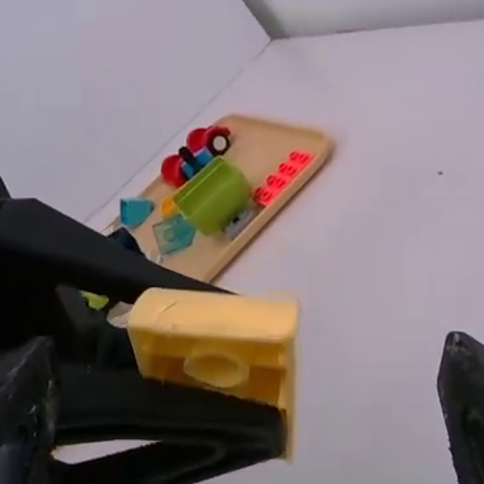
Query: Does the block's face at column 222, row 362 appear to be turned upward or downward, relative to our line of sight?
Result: Downward.
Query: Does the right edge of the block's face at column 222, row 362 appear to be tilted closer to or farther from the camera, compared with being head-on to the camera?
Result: Closer to the camera.
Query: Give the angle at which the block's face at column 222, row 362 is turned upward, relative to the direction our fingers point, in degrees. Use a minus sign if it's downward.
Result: -10
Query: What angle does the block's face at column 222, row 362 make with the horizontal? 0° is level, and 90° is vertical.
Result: 89°.
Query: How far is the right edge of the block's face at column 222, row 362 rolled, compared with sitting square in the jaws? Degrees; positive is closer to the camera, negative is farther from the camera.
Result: 9
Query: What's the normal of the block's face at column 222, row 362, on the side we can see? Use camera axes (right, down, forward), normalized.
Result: x=-0.16, y=0.68, z=-0.71
